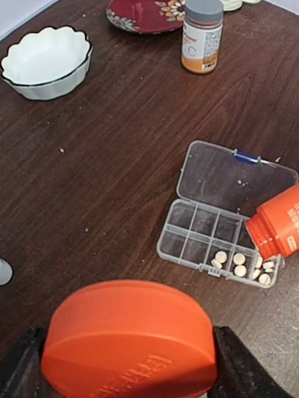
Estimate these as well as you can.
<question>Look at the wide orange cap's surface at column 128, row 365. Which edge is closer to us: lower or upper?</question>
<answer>upper</answer>
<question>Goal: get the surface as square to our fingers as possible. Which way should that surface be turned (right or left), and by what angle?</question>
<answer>turn it right by 2°</answer>
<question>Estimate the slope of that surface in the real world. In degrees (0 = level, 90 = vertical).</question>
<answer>48°</answer>
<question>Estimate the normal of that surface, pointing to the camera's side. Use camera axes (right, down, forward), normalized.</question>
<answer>x=0.02, y=0.39, z=-0.92</answer>
